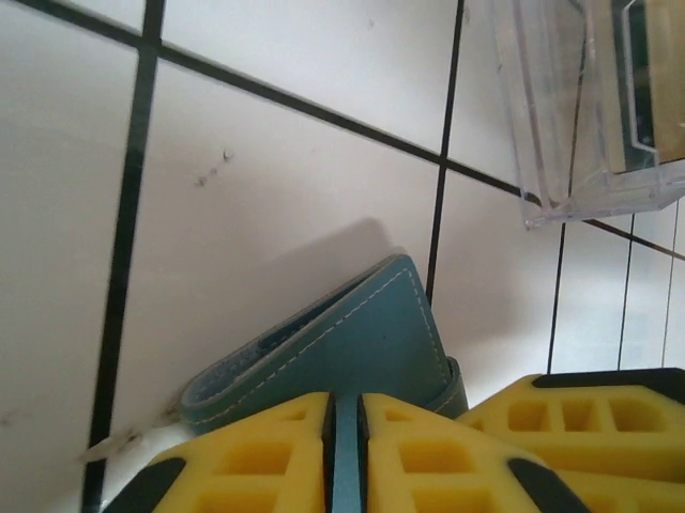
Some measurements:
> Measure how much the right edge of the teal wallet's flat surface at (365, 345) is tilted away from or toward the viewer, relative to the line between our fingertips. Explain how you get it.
Normal (right, down, forward): x=0.62, y=0.02, z=-0.79
Line between the fingertips: x=1.00, y=0.00, z=0.00
Result: 38 deg away from the viewer
